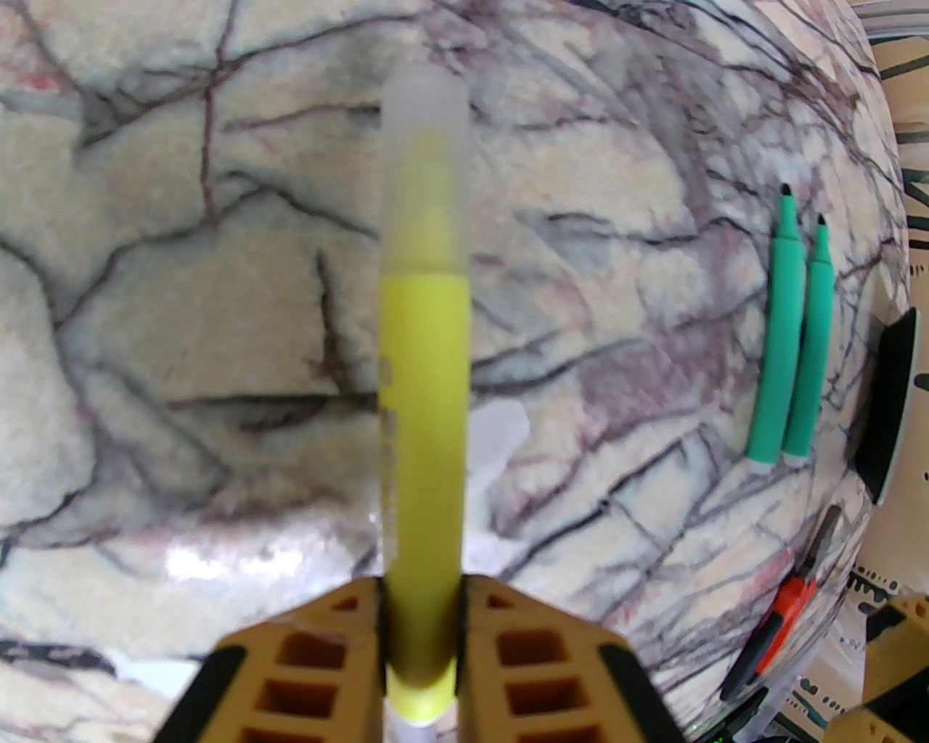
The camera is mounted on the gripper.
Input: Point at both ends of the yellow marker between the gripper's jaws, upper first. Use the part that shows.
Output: column 425, row 64 and column 422, row 727
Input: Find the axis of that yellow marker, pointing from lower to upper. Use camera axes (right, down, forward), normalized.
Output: (0.01, -1.00, -0.09)
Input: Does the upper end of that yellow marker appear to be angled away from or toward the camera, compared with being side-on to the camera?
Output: Toward the camera.
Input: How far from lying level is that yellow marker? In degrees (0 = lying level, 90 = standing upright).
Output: 6 deg.
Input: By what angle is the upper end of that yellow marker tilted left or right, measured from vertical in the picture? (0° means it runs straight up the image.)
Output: 0 deg.
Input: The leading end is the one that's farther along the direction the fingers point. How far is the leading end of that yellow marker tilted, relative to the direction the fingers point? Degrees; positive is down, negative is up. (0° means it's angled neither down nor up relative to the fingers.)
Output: -66
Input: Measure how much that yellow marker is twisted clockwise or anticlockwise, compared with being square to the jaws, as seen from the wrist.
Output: 0 deg.
